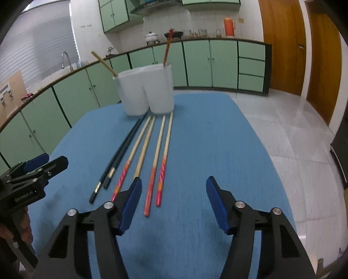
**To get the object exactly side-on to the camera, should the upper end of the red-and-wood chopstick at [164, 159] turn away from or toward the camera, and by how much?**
turn it 49 degrees toward the camera

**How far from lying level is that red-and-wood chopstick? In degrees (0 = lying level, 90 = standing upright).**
0 degrees

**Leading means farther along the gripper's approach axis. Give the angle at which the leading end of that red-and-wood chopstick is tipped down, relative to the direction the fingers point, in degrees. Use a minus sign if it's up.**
-27

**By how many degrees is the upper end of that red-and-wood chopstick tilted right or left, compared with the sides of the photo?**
9 degrees right

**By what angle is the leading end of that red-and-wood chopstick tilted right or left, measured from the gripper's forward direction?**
4 degrees right

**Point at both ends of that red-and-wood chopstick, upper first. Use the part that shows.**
[172, 112] and [157, 206]

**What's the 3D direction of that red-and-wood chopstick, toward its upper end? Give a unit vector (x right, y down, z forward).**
[0.07, -0.63, 0.77]

